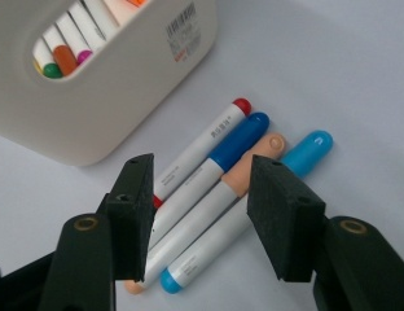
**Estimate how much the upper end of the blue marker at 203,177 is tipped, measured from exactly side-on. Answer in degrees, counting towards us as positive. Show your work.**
Ends: upper 264,114; lower 142,240
Axis, lower to upper (right, down, forward): x=0.69, y=-0.71, z=0.14
Result: -5

